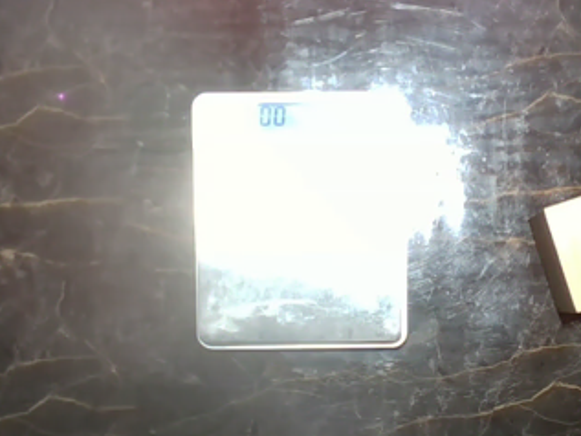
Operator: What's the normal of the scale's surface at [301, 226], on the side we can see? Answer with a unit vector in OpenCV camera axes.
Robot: x=-0.10, y=-0.16, z=-0.98
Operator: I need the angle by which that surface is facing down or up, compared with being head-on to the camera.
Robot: 9° up
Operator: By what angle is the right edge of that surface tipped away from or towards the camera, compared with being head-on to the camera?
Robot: 5° towards
